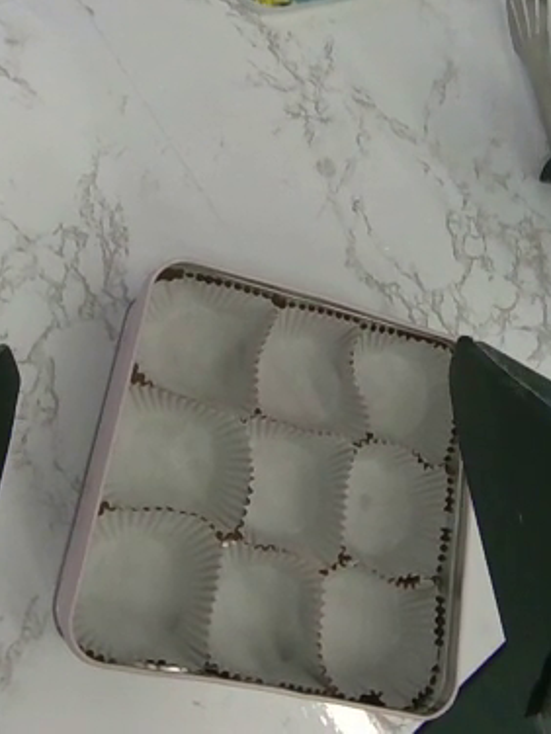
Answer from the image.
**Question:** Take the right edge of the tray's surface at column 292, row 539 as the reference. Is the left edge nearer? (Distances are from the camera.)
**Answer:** Yes.

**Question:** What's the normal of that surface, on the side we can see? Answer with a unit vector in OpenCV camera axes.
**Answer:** (0.31, -0.20, -0.93)

